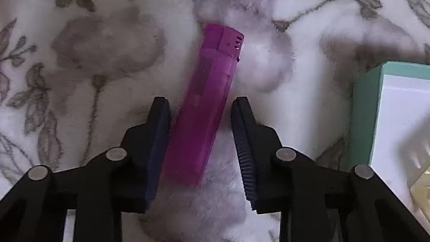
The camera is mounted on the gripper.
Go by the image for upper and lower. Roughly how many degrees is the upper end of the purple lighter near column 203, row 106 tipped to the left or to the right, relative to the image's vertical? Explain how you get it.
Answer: Ends: upper column 227, row 26; lower column 178, row 185
Result: 17° to the right
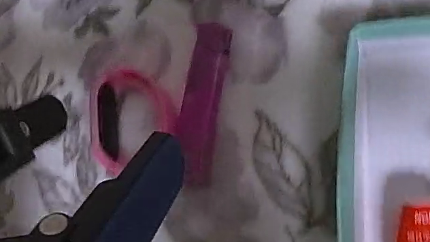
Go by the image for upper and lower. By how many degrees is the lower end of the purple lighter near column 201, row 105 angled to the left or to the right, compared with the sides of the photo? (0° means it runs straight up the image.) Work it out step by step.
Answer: Ends: lower column 190, row 187; upper column 216, row 23
Result: 9° to the left
